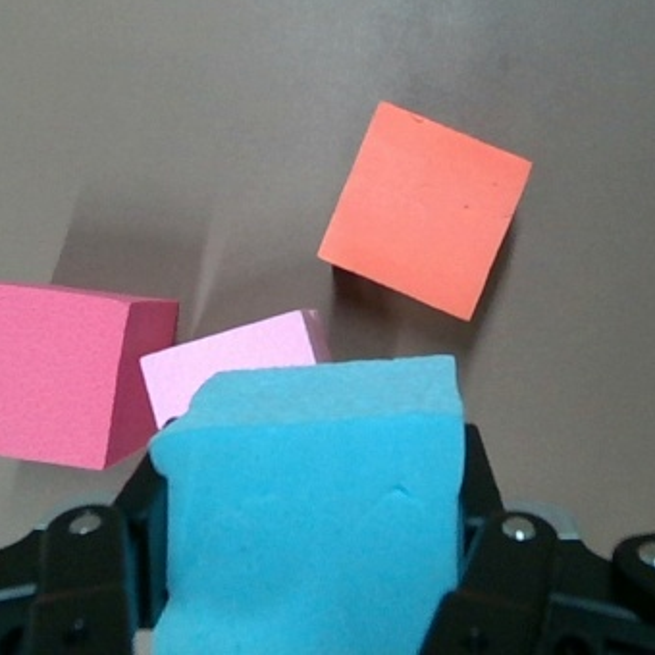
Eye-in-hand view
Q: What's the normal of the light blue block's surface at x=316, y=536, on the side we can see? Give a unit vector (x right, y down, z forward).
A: [-0.12, 0.14, -0.98]
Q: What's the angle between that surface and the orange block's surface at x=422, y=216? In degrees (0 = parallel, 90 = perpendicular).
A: 5°
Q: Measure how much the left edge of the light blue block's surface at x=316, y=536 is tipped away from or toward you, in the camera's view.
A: 8° away from me
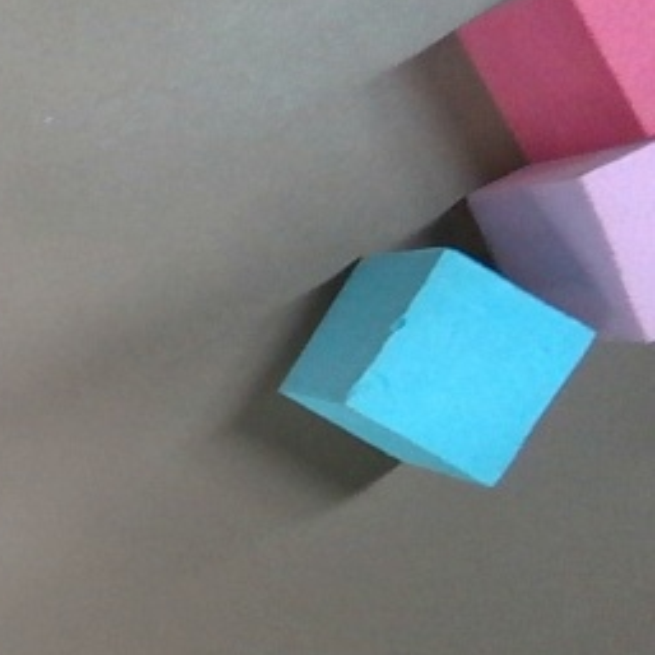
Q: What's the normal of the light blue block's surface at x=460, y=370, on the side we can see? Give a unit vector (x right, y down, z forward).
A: [0.40, 0.03, -0.91]
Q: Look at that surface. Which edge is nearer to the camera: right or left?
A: The left edge
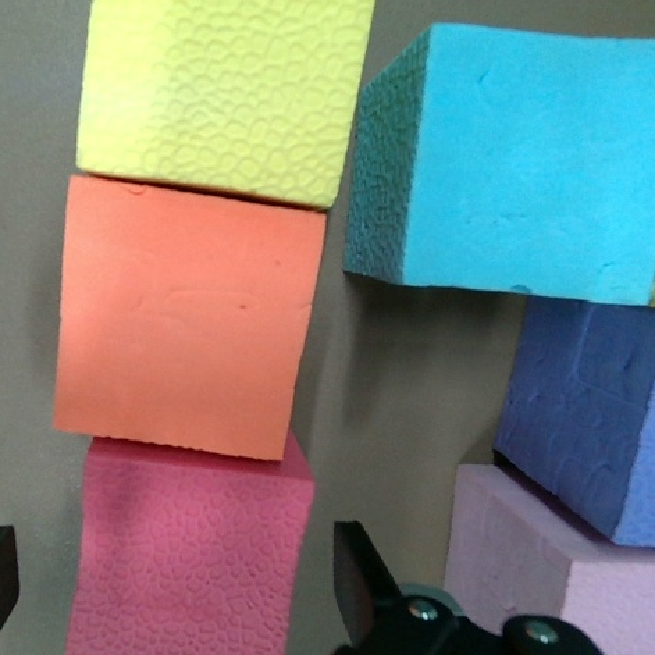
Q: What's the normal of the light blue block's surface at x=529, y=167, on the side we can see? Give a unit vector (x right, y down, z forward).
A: [0.21, 0.20, -0.96]
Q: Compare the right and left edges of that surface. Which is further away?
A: The right edge
